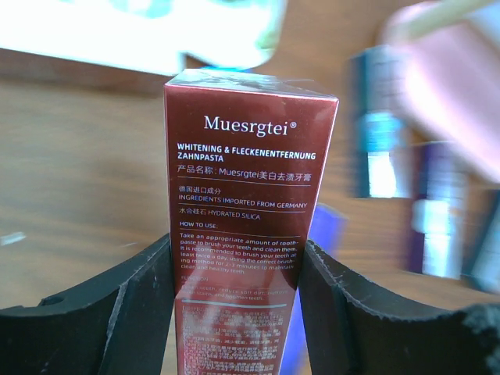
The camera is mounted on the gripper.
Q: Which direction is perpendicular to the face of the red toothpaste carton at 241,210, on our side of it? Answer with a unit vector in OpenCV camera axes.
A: [0.02, 0.43, -0.90]
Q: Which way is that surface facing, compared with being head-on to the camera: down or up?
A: Down
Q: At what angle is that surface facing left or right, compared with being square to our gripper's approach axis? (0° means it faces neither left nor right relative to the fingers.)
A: Right by 1°
